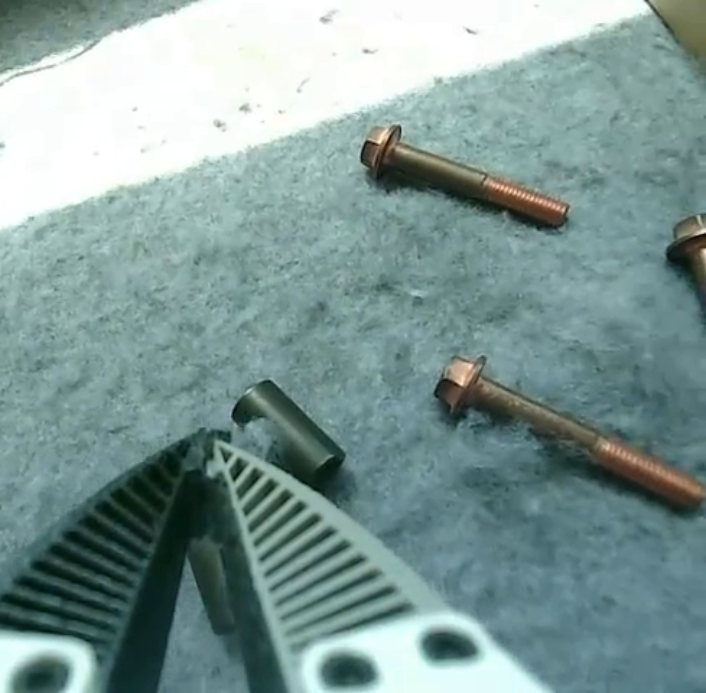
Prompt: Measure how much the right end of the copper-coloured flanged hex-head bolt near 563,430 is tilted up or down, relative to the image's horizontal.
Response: Down by 26 degrees.

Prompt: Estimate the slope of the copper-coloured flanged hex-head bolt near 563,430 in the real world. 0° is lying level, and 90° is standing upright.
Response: 5 degrees.

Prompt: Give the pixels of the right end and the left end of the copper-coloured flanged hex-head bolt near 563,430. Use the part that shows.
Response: 703,497 and 443,372

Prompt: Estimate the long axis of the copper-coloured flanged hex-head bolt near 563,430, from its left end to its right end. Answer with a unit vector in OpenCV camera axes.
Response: [0.89, 0.44, -0.15]

